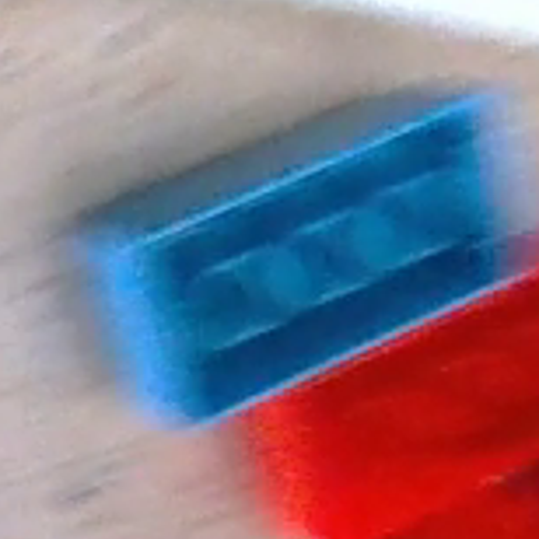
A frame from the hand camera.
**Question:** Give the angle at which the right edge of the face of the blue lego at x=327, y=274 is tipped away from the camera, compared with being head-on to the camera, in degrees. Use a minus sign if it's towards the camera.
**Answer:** 32

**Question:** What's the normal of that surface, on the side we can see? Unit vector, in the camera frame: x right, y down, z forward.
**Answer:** (0.50, 0.06, -0.86)

